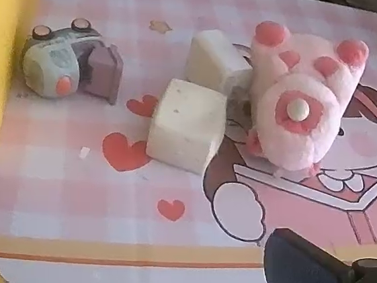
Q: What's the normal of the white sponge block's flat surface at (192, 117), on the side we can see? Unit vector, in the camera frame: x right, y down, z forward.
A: (0.28, -0.63, -0.72)
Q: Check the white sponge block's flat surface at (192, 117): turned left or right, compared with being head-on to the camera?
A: Right.
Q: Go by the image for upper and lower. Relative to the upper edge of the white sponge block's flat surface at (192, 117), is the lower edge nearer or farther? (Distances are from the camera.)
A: Nearer.
